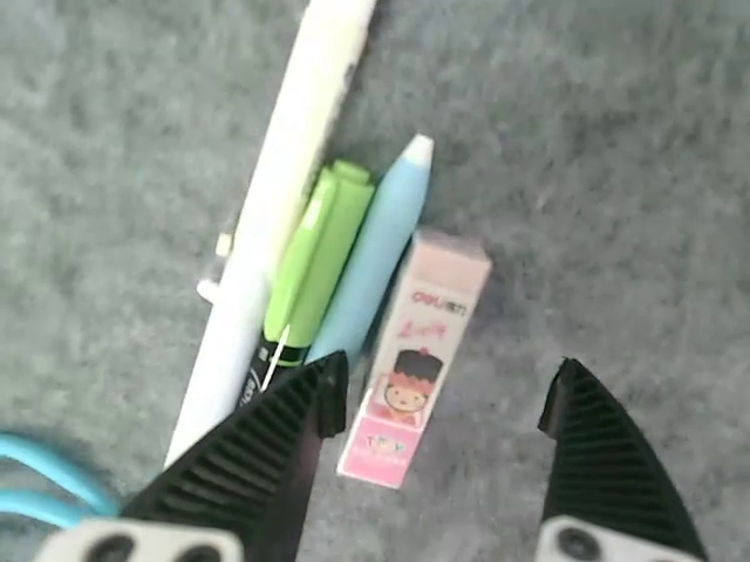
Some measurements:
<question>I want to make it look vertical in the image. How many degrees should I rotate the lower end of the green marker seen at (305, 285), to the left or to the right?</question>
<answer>Turn it to the right by 23 deg.</answer>
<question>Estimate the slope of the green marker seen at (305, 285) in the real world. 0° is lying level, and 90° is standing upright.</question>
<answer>3 deg.</answer>
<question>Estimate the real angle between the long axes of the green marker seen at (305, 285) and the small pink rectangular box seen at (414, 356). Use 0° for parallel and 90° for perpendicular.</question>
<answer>7 deg.</answer>
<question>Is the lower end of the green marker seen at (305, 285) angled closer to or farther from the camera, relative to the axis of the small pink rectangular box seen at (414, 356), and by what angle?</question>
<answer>0 deg.</answer>
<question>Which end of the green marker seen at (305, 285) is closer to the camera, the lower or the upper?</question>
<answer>The upper end.</answer>
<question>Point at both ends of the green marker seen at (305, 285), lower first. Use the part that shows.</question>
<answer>(251, 410) and (356, 165)</answer>
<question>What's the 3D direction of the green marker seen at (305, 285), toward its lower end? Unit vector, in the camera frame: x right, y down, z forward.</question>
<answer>[-0.41, 0.87, 0.28]</answer>
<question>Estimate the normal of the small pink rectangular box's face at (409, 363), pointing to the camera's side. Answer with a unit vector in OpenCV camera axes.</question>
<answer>[0.01, 0.31, -0.95]</answer>
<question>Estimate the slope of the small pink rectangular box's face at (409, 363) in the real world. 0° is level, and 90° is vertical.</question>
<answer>4 deg.</answer>
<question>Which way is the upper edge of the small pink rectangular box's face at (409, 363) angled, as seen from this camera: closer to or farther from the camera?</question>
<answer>Closer to the camera.</answer>
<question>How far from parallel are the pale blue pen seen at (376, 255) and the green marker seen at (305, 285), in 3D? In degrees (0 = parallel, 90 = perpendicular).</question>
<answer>4 deg.</answer>
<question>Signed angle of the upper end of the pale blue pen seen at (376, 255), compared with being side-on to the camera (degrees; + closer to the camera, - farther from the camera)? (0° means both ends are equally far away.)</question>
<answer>11</answer>
